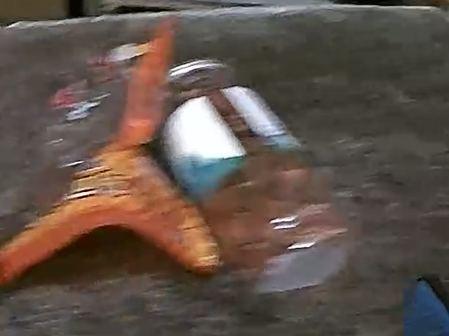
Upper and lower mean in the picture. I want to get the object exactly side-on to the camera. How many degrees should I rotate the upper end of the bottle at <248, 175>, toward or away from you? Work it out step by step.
Ends: upper <180, 63>; lower <314, 287>
Axis, lower to upper (right, down, forward): x=-0.40, y=-0.70, z=0.59
Result: turn it toward me by 37°
